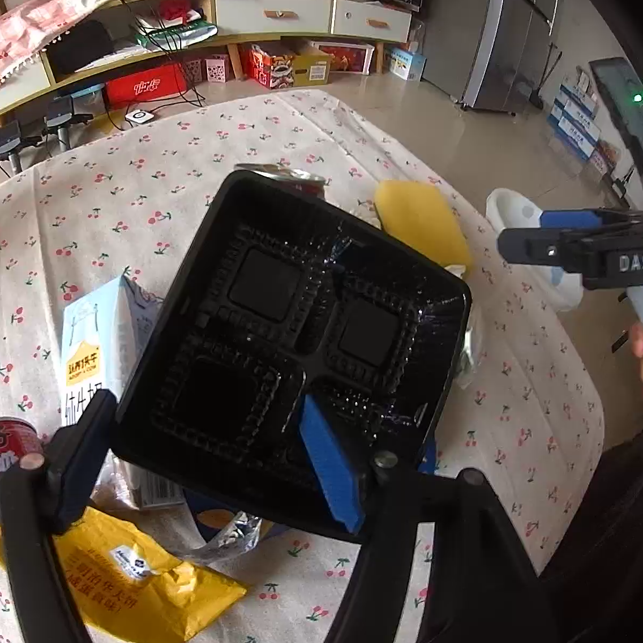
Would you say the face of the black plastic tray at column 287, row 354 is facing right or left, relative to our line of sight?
right
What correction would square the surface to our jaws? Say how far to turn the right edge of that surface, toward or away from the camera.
turn it 2° away from the camera
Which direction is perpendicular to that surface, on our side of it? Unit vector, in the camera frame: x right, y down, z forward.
[0.31, -0.06, -0.95]
